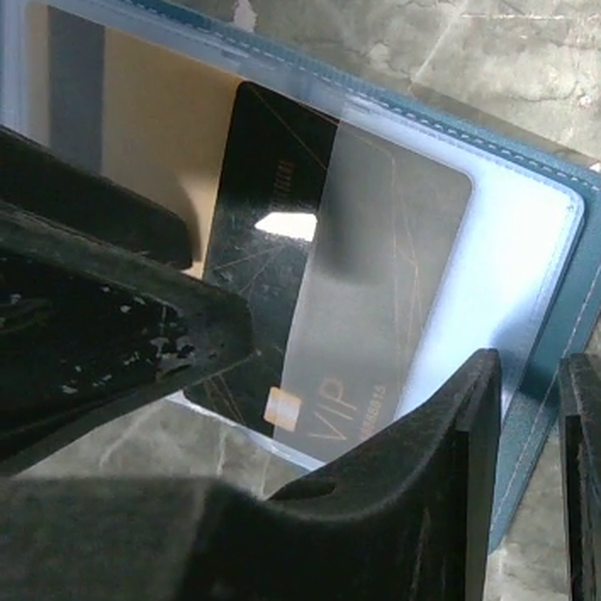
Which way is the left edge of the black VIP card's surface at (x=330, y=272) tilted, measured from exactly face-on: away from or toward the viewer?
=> Away
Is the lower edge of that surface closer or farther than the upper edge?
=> Farther
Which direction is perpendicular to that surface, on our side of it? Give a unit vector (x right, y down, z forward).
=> (-0.48, 0.34, -0.81)
